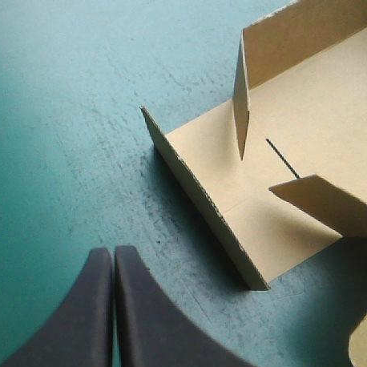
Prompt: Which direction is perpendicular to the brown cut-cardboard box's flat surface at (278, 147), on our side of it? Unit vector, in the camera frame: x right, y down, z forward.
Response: x=0.06, y=-0.34, z=-0.94

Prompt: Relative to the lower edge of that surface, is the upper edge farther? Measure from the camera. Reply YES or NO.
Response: YES

